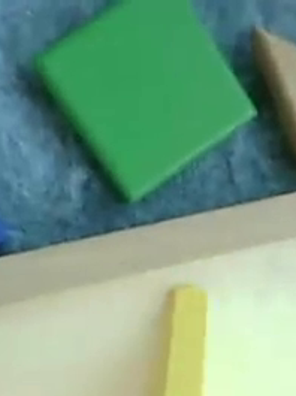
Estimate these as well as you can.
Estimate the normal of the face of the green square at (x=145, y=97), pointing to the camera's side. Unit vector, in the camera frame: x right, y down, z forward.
x=0.09, y=-0.07, z=-0.99

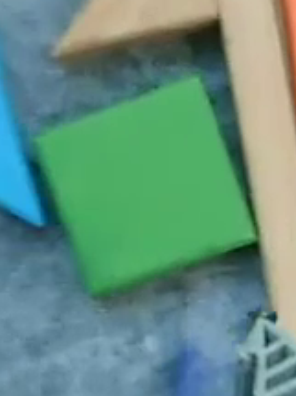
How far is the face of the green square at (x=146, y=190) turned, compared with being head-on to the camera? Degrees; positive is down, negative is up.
-2

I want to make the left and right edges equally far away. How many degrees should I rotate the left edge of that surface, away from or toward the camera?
turn it toward the camera by 3 degrees

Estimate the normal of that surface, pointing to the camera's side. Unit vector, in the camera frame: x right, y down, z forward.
x=-0.04, y=-0.02, z=-1.00

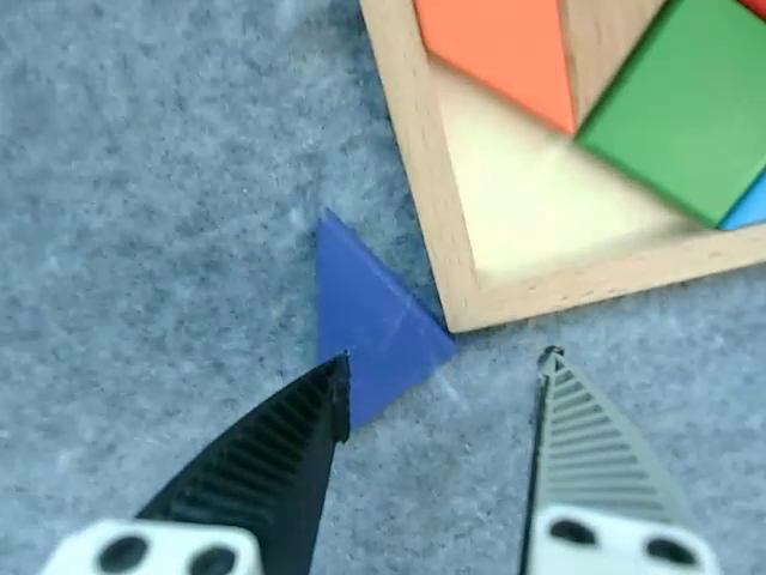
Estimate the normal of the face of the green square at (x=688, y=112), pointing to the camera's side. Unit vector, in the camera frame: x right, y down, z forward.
x=-0.05, y=0.37, z=-0.93

